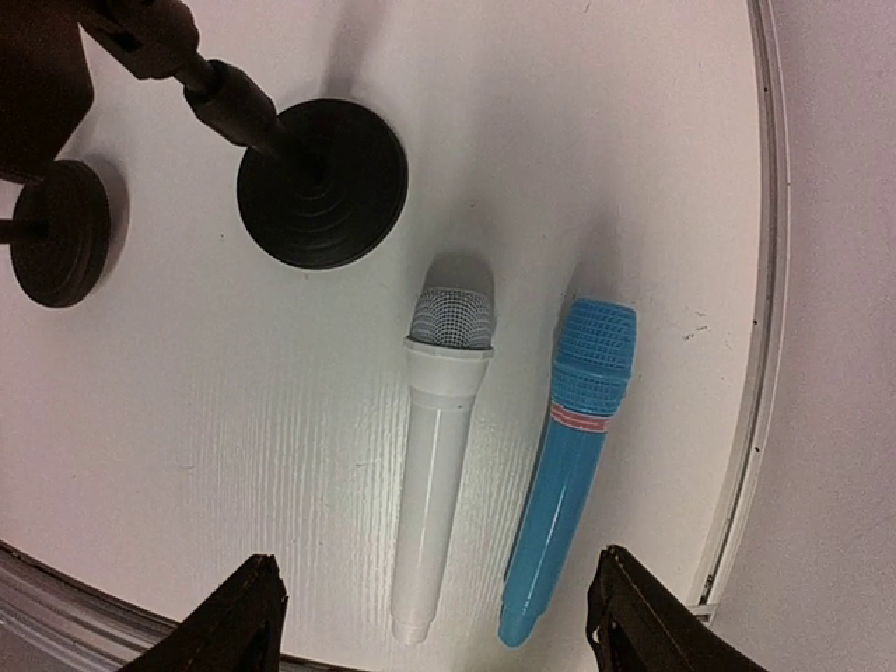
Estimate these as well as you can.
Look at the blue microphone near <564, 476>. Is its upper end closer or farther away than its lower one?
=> closer
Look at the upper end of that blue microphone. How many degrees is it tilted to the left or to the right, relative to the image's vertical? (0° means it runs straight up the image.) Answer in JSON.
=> {"direction": "right", "degrees": 17}
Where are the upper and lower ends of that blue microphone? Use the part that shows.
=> <608, 303> and <505, 645>
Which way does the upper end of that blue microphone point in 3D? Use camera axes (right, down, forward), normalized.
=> (0.19, -0.97, -0.16)
